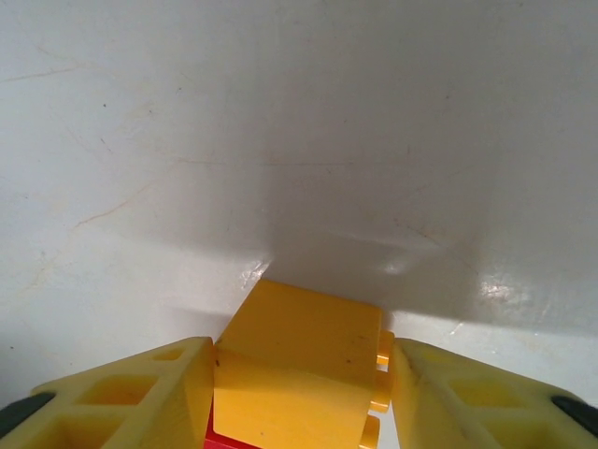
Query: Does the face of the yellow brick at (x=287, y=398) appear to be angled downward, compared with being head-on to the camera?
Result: yes
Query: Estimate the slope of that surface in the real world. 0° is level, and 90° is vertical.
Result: 2°
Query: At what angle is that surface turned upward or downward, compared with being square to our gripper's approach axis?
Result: upward by 6°
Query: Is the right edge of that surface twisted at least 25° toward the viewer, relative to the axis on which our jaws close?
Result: no
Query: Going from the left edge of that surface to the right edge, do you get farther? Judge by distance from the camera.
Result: no
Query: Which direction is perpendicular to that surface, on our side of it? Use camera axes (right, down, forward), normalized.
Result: x=-0.25, y=0.34, z=-0.91
